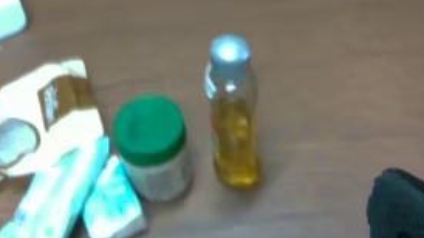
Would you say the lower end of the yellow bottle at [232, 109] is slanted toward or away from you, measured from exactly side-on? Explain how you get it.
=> Ends: lower [237, 187]; upper [227, 34]
Axis, upper to lower (right, down, forward): (0.06, 0.71, 0.71)
Result: Away from me.
